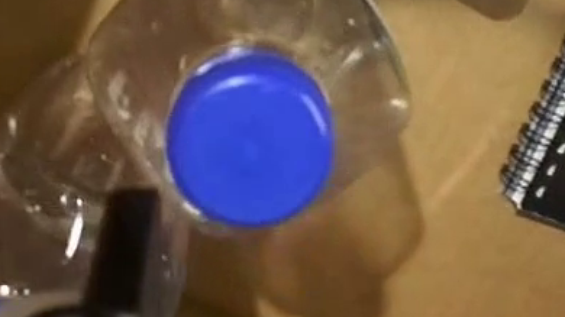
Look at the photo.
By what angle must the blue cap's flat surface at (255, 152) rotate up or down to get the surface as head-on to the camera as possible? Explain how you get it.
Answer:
Normal (right, down, forward): [-0.01, 0.32, -0.95]
Result: turn it up by 18°
